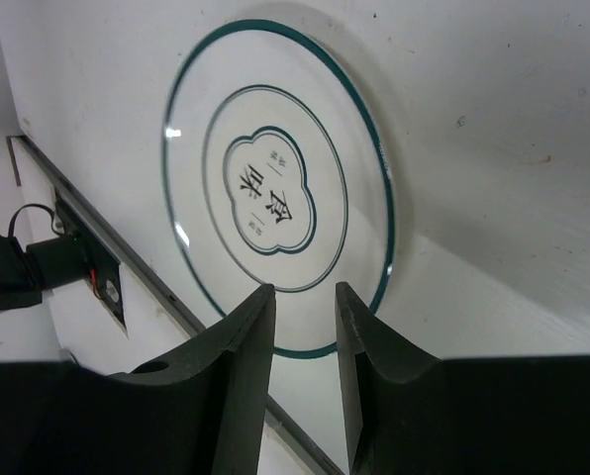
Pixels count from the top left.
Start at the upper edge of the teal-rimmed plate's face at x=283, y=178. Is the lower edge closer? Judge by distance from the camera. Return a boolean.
False
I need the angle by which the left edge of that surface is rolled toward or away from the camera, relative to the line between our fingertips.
Away by 42 degrees.
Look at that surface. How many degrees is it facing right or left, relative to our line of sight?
Left by 48 degrees.
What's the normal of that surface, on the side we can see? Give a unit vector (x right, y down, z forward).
(-0.71, 0.28, -0.64)
